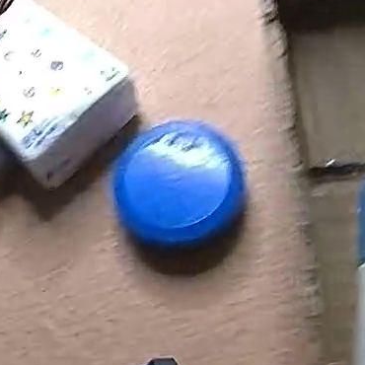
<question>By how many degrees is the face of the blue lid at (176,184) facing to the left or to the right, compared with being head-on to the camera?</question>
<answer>Left by 11 deg</answer>
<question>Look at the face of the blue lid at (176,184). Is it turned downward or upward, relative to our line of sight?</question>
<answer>Up</answer>
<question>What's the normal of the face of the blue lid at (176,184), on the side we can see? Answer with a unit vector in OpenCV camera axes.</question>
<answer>(-0.16, -0.42, -0.89)</answer>
